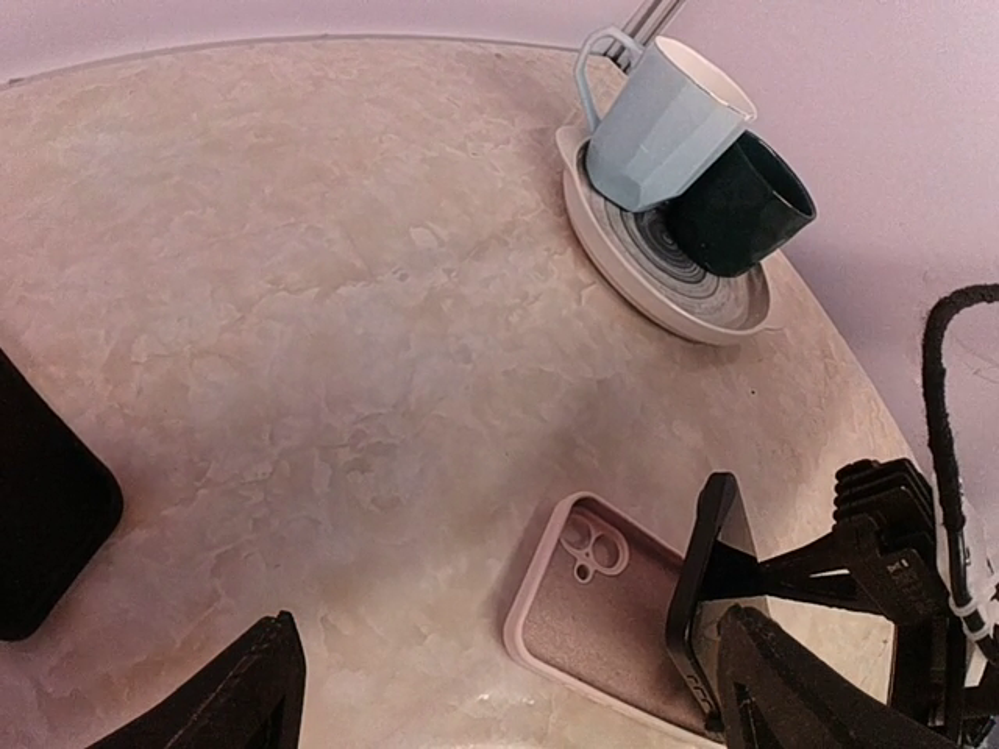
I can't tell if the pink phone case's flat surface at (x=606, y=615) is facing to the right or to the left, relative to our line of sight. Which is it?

right

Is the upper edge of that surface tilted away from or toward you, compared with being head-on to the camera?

away

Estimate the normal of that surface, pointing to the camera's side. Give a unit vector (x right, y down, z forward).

(0.44, -0.47, -0.76)

